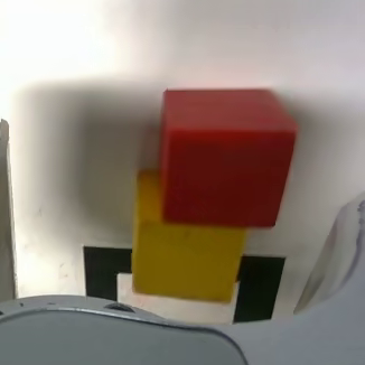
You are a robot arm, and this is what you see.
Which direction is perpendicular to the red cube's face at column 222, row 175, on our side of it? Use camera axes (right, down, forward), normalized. x=0.08, y=0.52, z=-0.85
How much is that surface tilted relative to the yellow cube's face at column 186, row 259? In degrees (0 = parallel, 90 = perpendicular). 1 deg
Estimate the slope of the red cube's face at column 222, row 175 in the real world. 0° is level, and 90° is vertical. 1 deg
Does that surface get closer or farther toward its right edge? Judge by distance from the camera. farther
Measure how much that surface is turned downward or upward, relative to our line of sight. down by 31 deg
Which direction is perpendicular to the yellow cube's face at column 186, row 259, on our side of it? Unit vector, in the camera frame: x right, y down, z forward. x=0.09, y=0.51, z=-0.86
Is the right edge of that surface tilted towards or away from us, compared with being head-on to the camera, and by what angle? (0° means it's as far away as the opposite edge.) away by 5 deg
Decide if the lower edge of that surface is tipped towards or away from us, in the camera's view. away
